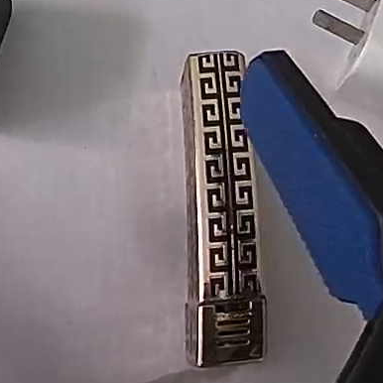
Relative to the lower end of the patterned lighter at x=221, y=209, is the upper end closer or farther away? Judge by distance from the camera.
Farther away

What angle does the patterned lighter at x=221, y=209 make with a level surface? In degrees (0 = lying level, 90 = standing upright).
1°

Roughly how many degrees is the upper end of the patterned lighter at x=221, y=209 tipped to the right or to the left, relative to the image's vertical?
4° left

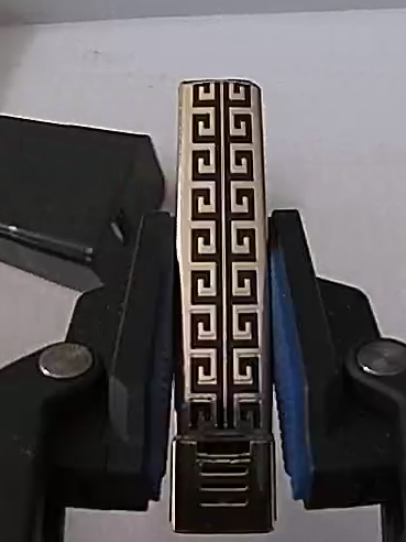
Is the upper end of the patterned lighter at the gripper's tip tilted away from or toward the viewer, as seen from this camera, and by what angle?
7° away

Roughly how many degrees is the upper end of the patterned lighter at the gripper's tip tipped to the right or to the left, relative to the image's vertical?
2° left

